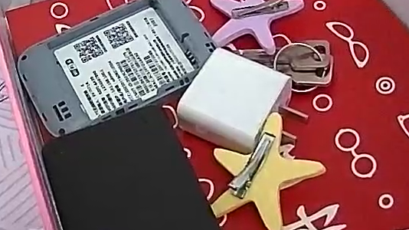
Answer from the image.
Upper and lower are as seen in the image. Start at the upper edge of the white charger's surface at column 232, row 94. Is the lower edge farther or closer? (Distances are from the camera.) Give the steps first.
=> Normal (right, down, forward): [-0.22, -0.51, -0.83]
Result: closer
